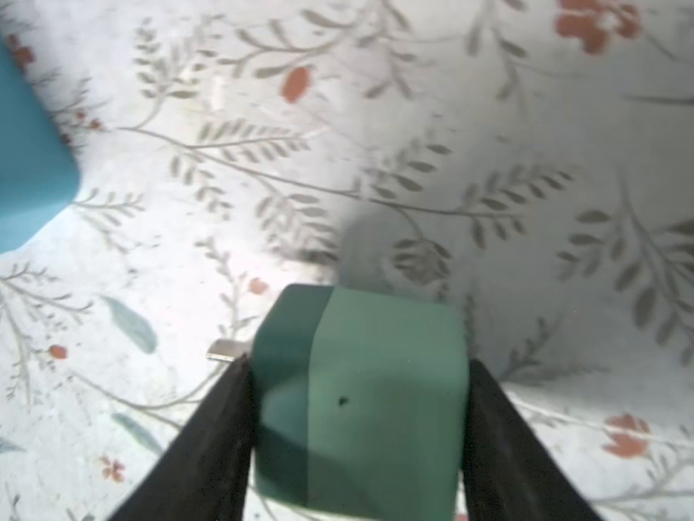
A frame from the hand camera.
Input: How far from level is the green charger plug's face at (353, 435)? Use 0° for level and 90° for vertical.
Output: 5 deg
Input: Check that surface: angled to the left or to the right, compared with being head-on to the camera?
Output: left
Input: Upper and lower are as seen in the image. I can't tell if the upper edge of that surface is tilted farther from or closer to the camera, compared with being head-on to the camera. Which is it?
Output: closer
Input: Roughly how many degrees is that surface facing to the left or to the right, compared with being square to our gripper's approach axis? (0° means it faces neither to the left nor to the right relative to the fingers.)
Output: left by 9 deg
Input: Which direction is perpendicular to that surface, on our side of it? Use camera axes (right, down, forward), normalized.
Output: [-0.17, 0.39, -0.91]
